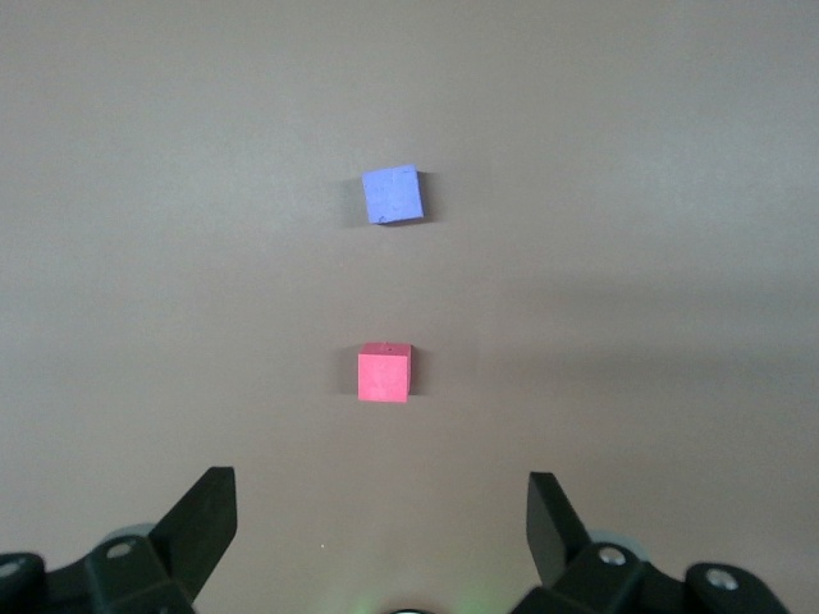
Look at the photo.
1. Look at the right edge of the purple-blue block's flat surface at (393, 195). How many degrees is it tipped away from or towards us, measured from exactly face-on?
Towards by 7°
